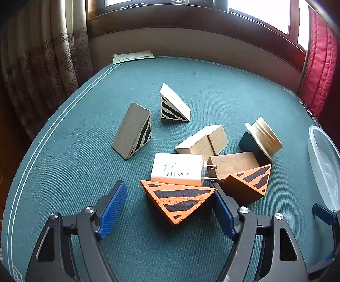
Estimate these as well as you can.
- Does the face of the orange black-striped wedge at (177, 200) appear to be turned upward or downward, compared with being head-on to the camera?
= upward
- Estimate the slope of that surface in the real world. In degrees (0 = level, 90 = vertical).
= 27 degrees
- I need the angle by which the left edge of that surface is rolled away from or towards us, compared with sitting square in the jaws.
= 2 degrees towards us
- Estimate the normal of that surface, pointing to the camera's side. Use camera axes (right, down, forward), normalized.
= (0.06, -0.92, -0.39)
